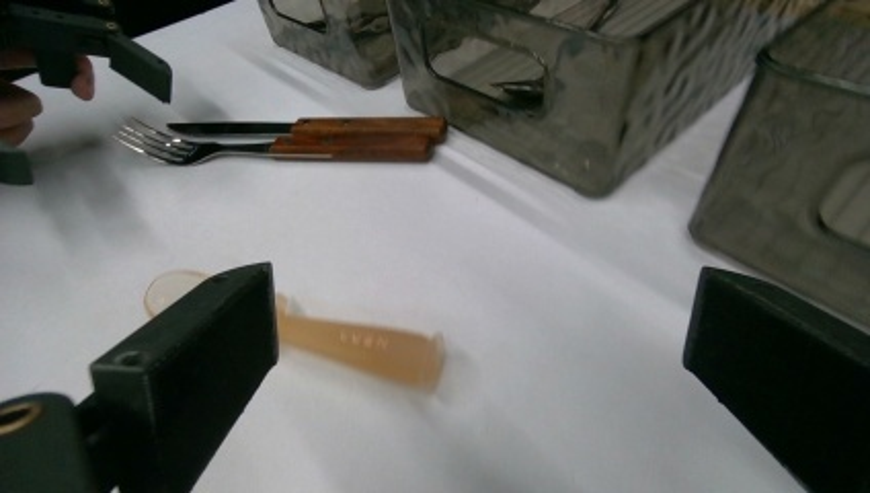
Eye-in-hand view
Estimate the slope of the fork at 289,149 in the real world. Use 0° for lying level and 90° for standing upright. 2 degrees
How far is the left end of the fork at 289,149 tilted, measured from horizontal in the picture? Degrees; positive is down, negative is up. 0
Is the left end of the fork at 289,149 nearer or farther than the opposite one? farther
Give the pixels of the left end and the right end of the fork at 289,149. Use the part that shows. 117,150 and 432,148
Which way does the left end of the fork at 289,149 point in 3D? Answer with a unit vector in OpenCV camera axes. [-0.96, -0.06, 0.28]
